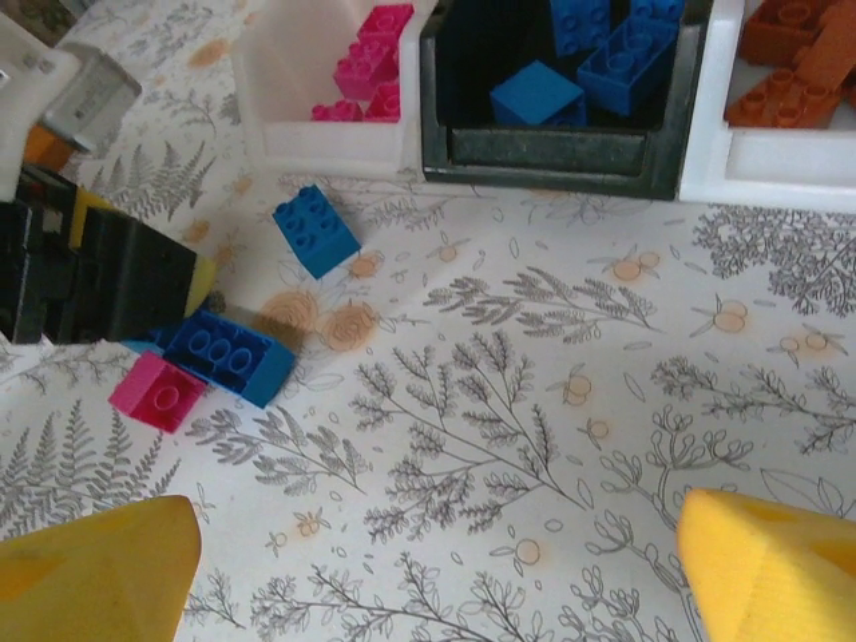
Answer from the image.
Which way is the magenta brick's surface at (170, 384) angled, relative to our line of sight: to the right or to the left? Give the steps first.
Normal (right, down, forward): [0.80, 0.38, -0.47]
Result: right
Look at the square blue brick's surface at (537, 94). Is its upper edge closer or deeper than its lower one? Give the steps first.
Normal (right, down, forward): [-0.32, -0.45, -0.84]
Result: deeper
